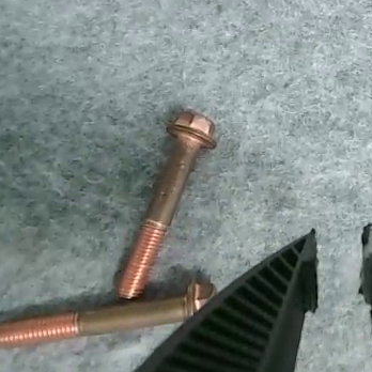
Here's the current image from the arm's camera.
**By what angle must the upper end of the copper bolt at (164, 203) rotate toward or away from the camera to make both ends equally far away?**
Turn it toward the camera by 6 degrees

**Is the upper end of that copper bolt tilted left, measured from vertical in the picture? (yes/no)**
No

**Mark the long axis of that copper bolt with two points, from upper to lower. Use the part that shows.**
(199, 114) and (126, 298)

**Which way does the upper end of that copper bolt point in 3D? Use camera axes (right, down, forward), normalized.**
[0.34, -0.93, 0.14]

